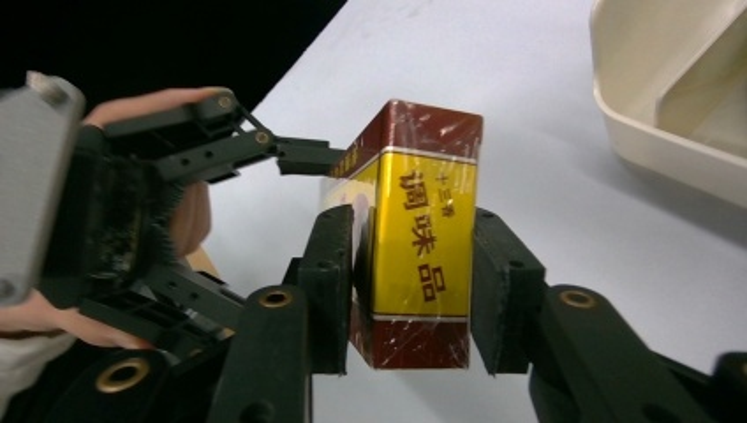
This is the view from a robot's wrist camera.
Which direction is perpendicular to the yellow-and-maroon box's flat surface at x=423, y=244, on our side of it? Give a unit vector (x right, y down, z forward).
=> (0.18, -0.05, -0.98)
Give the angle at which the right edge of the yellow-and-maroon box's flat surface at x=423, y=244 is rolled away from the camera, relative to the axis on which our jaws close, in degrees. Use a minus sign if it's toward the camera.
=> 10
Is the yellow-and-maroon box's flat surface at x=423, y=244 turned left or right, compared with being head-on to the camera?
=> Right
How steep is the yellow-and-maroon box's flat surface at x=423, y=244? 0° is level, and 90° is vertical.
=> 47 degrees
